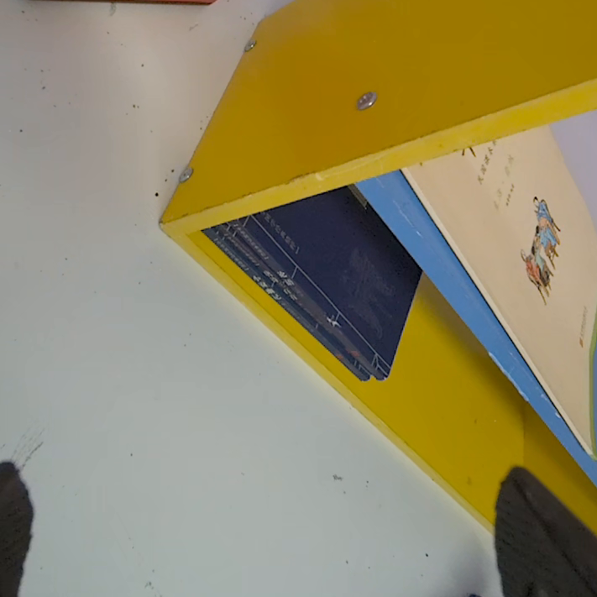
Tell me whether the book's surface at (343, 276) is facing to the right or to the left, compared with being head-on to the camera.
right
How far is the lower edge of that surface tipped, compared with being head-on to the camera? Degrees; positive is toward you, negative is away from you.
6
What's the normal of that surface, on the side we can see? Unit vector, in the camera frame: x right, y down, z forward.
(0.73, -0.03, -0.68)
